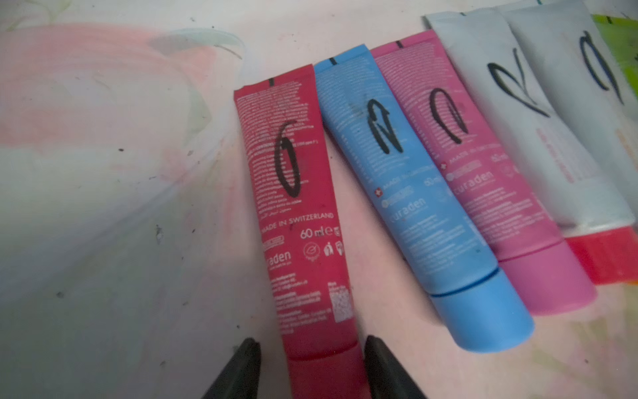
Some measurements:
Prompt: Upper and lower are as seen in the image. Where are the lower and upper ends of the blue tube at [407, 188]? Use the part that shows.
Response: [503, 350] and [326, 53]

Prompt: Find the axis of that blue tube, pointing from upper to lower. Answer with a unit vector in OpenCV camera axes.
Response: [0.40, 0.84, -0.36]

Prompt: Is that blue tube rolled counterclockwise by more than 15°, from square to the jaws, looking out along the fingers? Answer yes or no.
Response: yes

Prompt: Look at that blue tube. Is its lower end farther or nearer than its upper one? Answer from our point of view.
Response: nearer

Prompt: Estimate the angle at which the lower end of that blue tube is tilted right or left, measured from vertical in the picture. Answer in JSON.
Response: {"direction": "right", "degrees": 31}

